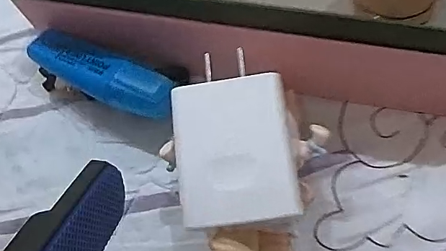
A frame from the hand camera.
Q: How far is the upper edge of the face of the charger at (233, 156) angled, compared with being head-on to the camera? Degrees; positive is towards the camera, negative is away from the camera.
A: -12
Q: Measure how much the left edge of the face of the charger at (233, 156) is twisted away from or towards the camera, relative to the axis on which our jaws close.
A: away by 4 degrees
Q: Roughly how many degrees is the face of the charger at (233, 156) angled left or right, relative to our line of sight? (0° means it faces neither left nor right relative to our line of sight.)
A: left by 13 degrees
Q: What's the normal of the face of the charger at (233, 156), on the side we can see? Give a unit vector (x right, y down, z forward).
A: [-0.25, -0.26, -0.93]
